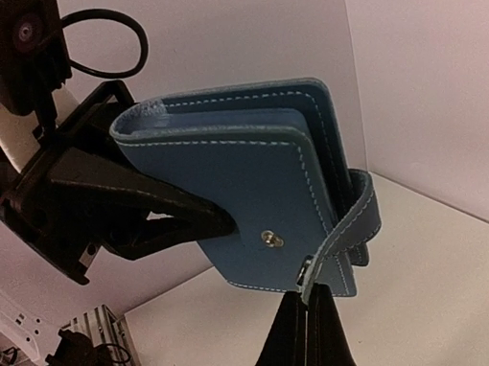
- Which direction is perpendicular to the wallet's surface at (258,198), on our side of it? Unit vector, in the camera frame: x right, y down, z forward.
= x=-0.37, y=0.72, z=-0.59
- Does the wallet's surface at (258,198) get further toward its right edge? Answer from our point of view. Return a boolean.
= false
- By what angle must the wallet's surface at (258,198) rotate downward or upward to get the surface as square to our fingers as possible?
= turn it 14 deg upward
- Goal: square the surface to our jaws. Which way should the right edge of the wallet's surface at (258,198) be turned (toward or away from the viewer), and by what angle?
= turn it 16 deg away from the viewer
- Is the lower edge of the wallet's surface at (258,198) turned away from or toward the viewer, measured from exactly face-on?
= away from the viewer
